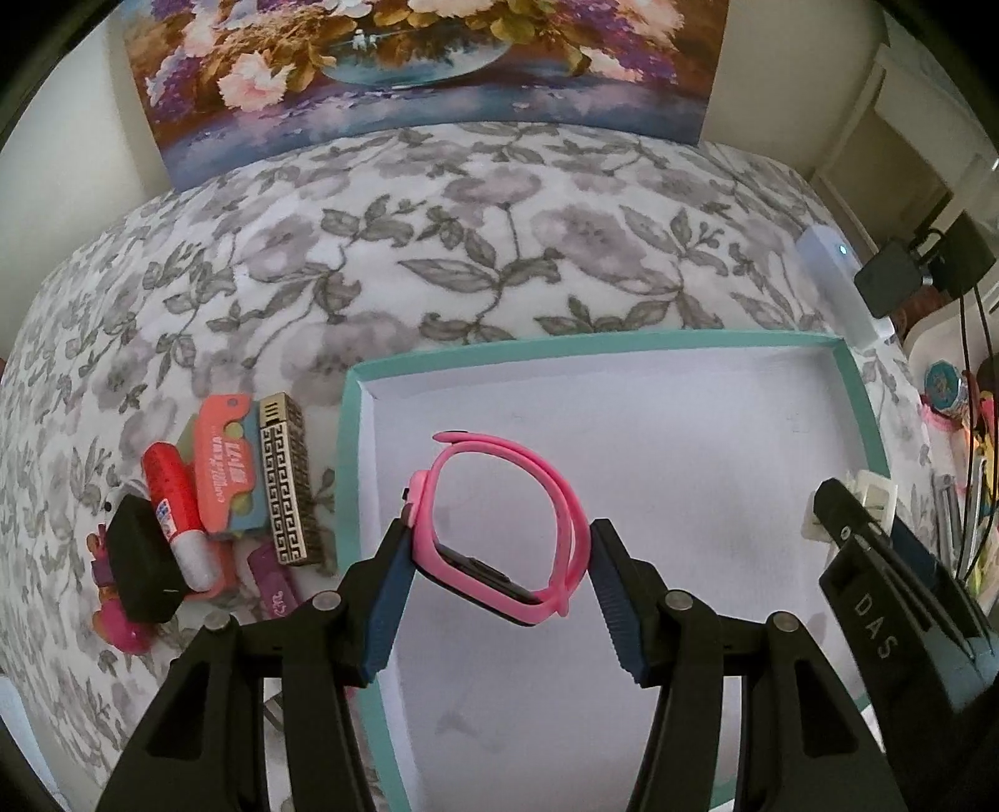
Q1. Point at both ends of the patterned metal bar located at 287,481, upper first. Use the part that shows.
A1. 280,393 and 303,567

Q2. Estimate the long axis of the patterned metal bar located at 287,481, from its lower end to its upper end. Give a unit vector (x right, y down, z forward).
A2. (-0.30, -0.88, 0.37)

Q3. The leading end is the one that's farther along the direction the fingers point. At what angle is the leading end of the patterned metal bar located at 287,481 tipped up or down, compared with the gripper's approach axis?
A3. up by 55 degrees

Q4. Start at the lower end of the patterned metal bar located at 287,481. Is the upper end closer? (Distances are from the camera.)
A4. no

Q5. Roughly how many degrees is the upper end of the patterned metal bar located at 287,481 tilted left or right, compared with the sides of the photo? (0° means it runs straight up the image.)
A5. left by 8 degrees

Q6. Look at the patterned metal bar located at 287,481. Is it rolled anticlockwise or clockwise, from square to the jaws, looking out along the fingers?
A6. anticlockwise

